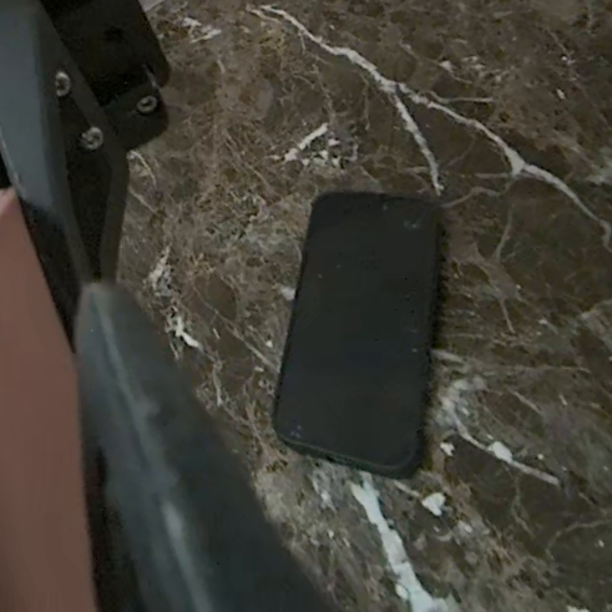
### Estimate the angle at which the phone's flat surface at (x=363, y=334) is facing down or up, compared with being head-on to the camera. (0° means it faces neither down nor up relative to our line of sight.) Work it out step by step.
Normal (right, down, forward): x=-0.32, y=-0.51, z=-0.80
Result: 31° up.

